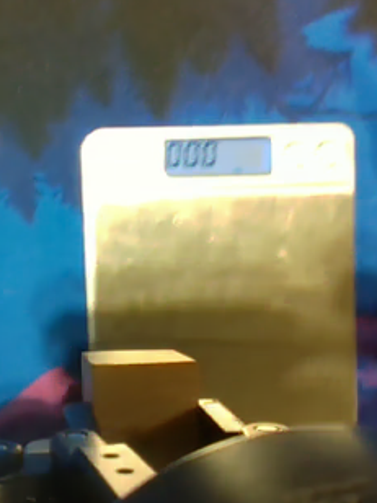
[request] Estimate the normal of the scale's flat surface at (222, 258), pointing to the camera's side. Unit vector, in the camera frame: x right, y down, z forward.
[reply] x=0.23, y=0.05, z=-0.97
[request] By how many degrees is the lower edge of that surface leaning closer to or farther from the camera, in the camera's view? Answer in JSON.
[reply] {"direction": "farther", "degrees": 4}
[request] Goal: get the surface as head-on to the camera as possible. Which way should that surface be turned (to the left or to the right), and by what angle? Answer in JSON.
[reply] {"turn": "left", "degrees": 16}
